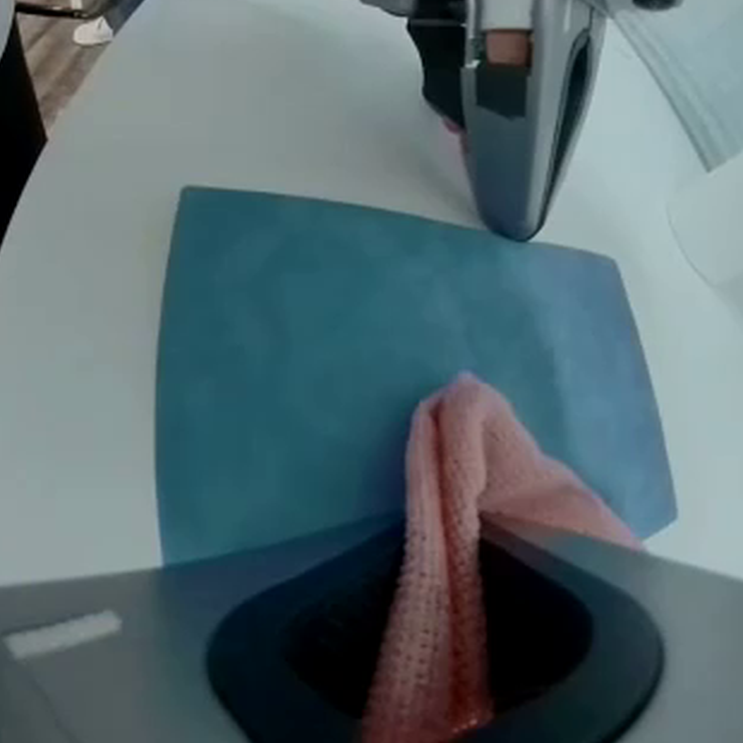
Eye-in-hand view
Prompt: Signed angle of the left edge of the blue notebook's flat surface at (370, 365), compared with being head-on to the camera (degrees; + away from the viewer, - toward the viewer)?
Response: -16

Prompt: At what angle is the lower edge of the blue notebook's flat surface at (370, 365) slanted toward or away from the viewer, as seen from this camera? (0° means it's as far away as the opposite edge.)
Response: Toward by 14°

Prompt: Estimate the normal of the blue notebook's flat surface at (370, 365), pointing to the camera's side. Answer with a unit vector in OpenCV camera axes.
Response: (0.27, -0.22, -0.94)

